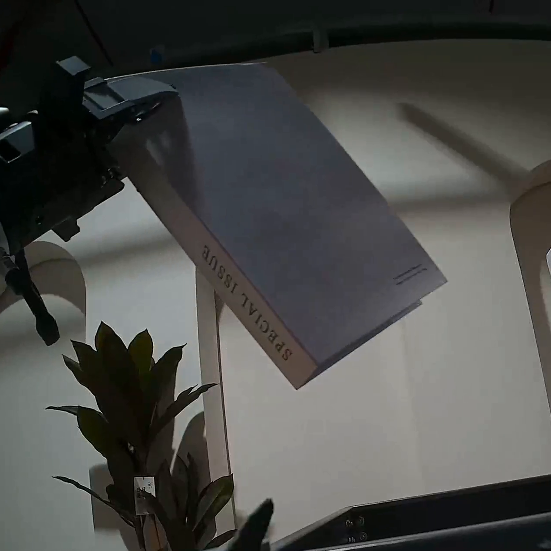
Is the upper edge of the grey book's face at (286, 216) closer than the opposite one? no
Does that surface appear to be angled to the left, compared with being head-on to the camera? no
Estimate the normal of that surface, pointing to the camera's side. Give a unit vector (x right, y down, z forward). [0.34, -0.58, -0.74]
